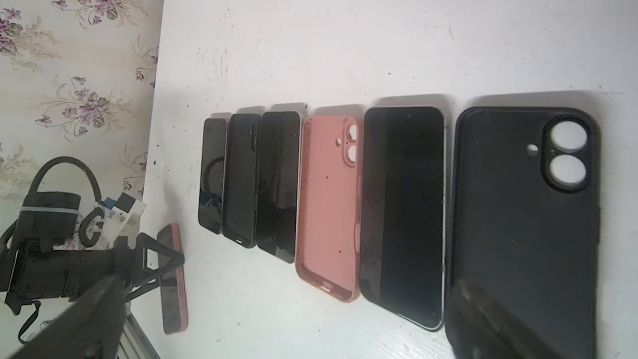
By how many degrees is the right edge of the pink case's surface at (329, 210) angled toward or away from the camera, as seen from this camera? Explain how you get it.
Normal (right, down, forward): (-0.68, 0.02, -0.74)
Result: Toward by 41 degrees.
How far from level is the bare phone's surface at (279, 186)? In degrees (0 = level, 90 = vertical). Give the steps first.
Normal (right, down, forward): (-0.70, 0.04, -0.71)
Up: (-0.69, 0.02, -0.72)
Result: 1 degree.
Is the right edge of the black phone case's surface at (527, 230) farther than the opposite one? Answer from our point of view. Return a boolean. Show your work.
Normal (right, down, forward): (-0.70, 0.02, -0.71)
Result: False
